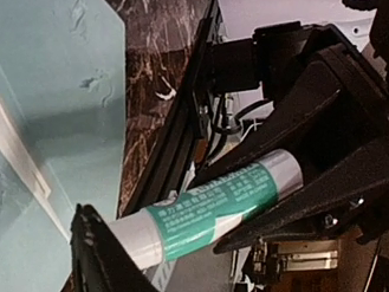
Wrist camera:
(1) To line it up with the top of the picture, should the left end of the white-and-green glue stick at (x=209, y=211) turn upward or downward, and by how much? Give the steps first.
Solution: Ends: left (x=116, y=249); right (x=298, y=163)
Result: Turn it 25 deg up
